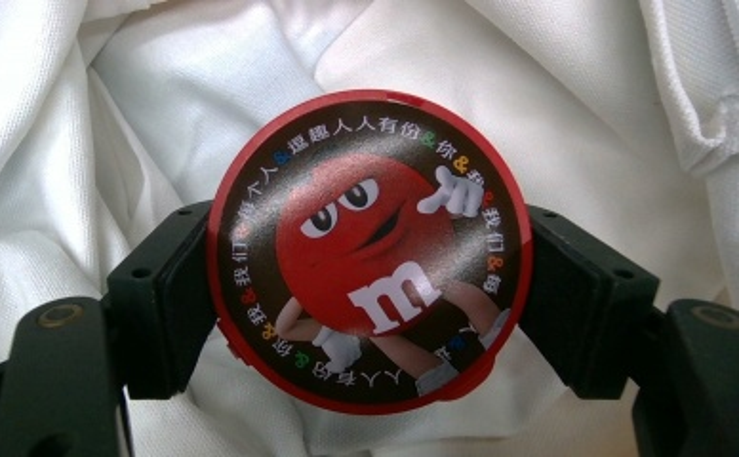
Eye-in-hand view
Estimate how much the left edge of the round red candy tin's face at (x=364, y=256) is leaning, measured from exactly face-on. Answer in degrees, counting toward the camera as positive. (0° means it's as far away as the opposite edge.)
2
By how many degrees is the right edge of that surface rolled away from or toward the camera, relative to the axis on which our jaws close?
Toward the camera by 2 degrees
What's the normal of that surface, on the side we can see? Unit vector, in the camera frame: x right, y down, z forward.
[0.05, -0.01, -1.00]
